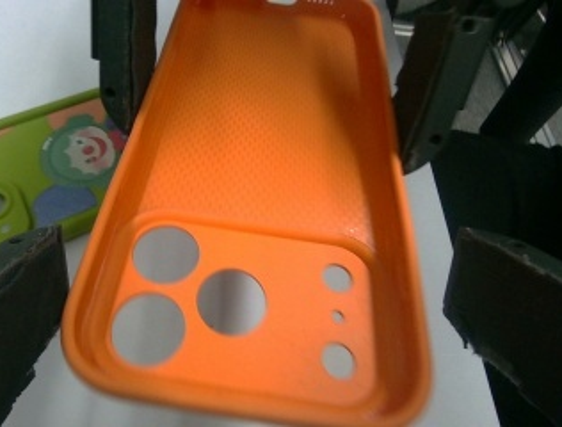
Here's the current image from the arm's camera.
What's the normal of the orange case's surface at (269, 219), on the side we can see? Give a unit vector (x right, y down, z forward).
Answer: x=0.18, y=-0.53, z=-0.83
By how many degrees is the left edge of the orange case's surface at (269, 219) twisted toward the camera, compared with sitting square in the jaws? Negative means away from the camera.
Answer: 3
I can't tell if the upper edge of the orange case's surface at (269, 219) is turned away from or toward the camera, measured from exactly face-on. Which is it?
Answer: away
